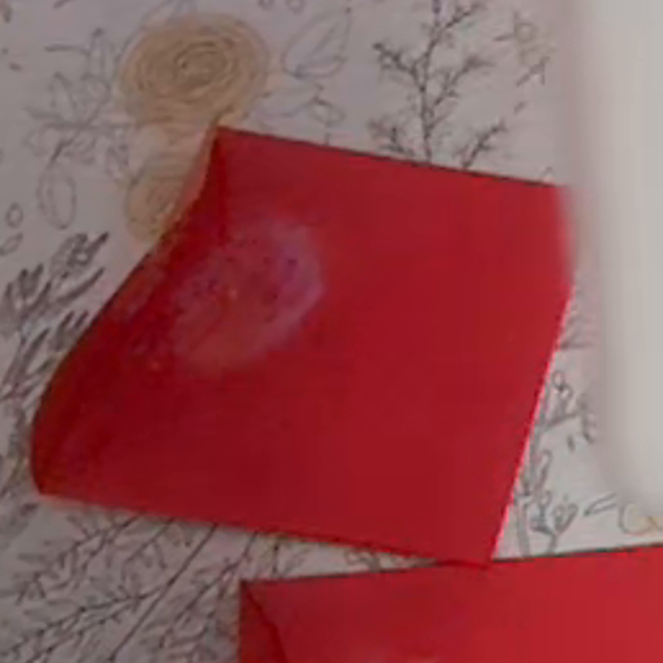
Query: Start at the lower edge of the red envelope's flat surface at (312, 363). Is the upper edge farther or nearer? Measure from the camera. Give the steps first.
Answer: Normal (right, down, forward): [-0.26, -0.48, -0.84]
Result: Farther.
